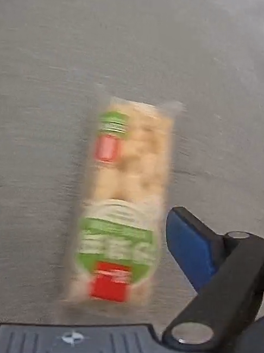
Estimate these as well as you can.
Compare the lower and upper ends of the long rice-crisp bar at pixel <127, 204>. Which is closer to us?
The lower end

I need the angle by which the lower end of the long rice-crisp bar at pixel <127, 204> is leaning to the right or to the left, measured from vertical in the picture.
10 degrees to the left

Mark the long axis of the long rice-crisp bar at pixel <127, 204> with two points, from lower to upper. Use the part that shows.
<106, 309> and <144, 98>

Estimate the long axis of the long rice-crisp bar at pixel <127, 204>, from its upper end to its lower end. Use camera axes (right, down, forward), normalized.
x=-0.15, y=0.89, z=-0.42

